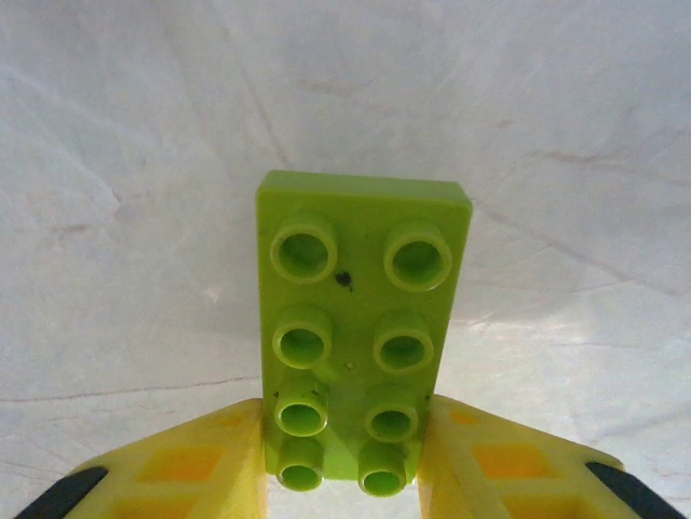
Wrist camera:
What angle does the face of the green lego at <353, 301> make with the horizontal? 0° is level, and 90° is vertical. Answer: 3°
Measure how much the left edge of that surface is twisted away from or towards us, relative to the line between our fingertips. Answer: away from us by 2°
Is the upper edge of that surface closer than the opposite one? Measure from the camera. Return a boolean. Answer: true
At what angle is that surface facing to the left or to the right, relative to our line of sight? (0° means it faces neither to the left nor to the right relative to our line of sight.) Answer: to the left by 1°
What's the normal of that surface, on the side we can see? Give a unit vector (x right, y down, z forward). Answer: [-0.03, 0.41, -0.91]
